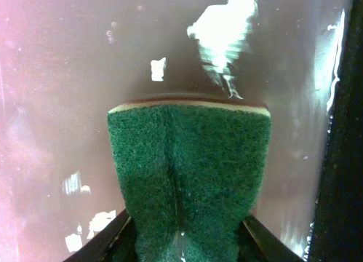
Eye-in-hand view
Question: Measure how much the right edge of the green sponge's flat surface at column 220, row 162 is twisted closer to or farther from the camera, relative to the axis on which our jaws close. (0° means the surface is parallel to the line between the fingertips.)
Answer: 4 degrees closer to the camera.

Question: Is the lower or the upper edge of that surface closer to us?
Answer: The upper edge.

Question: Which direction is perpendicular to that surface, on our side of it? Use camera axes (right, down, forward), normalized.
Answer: (-0.10, 0.23, -0.97)

